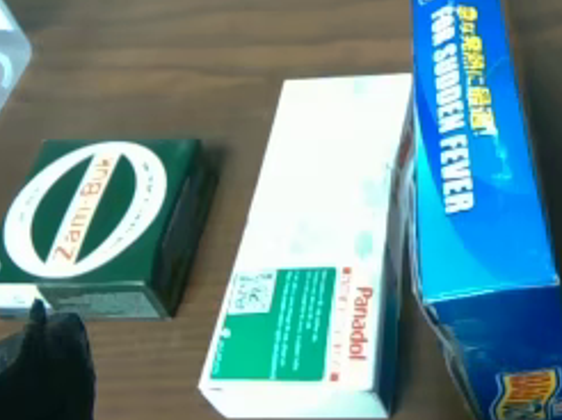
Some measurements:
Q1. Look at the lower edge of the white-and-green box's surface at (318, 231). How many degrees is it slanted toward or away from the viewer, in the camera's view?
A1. toward the viewer by 34 degrees

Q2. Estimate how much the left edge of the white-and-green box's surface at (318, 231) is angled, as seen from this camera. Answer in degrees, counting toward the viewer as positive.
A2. -20

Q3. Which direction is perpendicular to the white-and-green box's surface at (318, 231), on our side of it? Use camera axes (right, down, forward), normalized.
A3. (-0.33, -0.57, -0.76)

